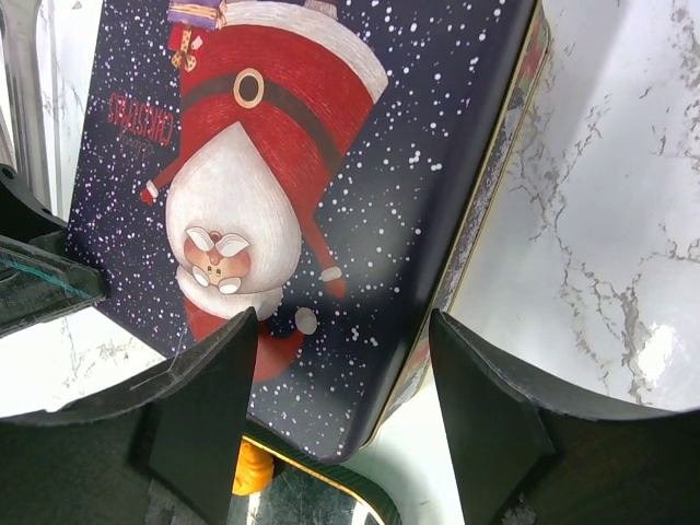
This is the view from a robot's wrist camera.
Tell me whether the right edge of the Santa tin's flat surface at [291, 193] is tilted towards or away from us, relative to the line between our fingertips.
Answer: Towards us
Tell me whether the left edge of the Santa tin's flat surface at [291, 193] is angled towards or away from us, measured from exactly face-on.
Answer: Away from us
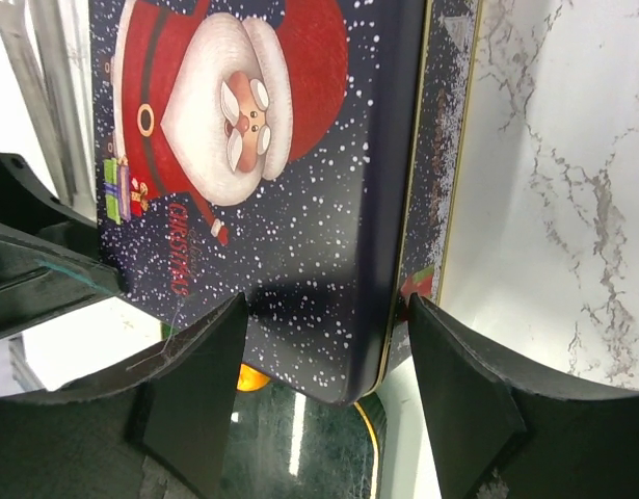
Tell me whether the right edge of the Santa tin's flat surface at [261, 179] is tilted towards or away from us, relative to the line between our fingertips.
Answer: Towards us
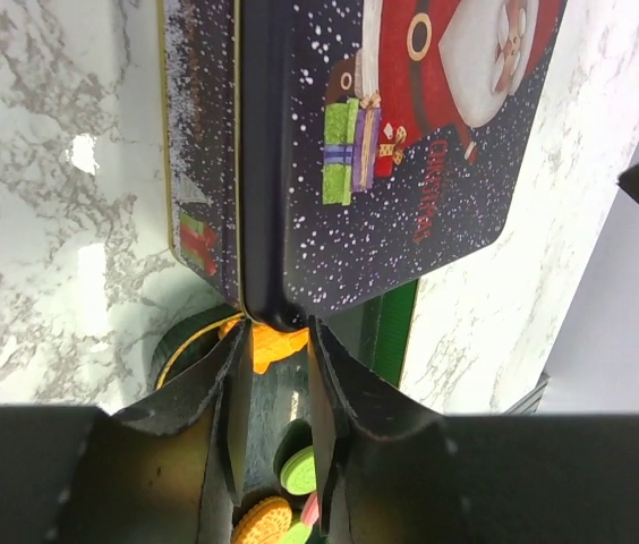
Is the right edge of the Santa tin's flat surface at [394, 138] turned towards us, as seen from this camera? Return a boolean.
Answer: False
